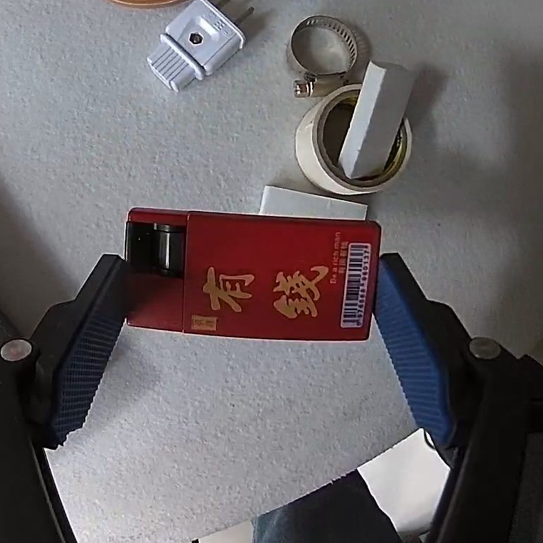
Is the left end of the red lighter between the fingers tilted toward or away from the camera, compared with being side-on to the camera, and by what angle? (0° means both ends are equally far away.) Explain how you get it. Ends: left 122,267; right 378,283
Axis, right to left (right, down, forward): [-1.00, -0.06, 0.00]
Result: 3 degrees away
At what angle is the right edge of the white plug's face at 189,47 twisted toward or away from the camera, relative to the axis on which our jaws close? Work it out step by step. Normal (right, down, forward): [0.09, 0.22, -0.97]
Line between the fingertips: [1.00, 0.00, 0.06]
Result: 2 degrees away
